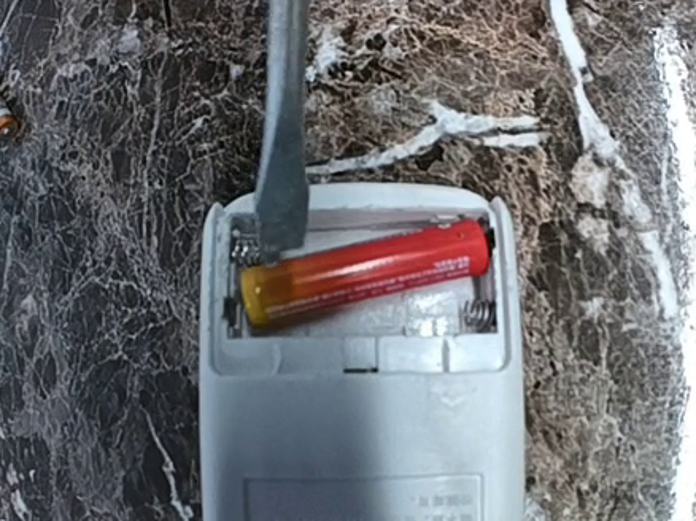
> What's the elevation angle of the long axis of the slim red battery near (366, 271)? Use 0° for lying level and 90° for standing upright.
20 degrees
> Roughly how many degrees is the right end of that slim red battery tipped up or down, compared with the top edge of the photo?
Up by 13 degrees
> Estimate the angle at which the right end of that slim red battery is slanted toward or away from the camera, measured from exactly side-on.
Away by 5 degrees
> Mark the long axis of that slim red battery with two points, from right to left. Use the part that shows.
(489, 244) and (243, 302)
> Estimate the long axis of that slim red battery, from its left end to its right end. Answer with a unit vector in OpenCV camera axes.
[0.97, -0.23, 0.06]
